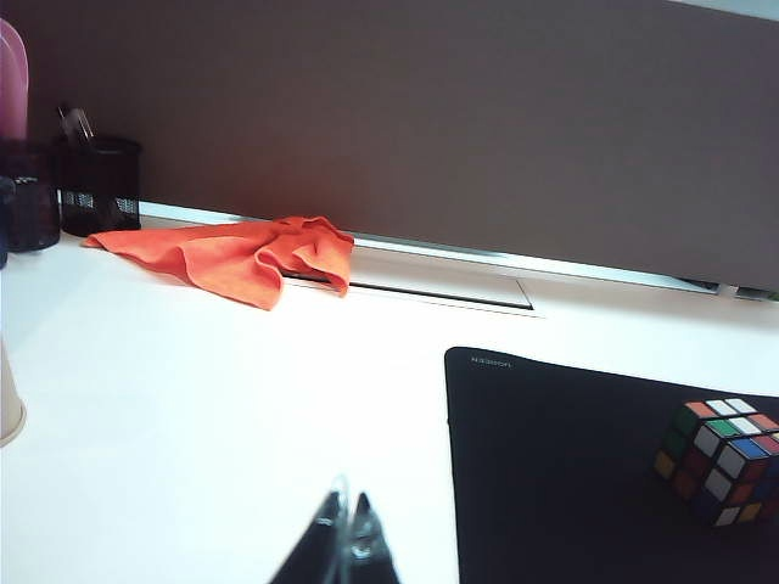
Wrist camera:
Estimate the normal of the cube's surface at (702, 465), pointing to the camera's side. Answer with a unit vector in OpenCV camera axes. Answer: (-0.92, -0.03, -0.38)
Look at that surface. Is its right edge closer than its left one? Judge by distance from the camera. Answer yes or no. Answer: Yes
